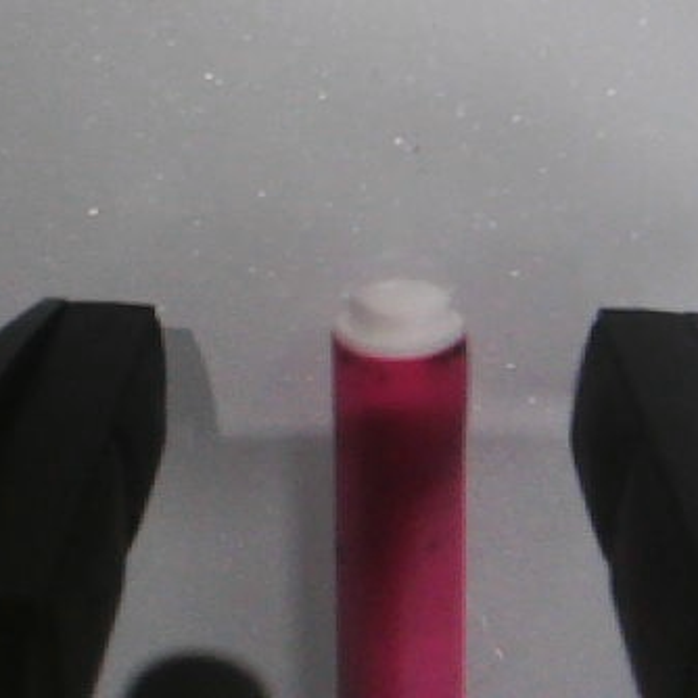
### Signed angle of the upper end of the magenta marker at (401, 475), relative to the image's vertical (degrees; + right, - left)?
-1

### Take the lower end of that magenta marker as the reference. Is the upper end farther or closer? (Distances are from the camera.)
closer

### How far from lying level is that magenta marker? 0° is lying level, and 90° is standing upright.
3°

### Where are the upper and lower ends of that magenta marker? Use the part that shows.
(398, 280) and (405, 697)

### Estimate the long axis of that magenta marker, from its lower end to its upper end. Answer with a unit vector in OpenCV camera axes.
(-0.02, -0.96, -0.27)

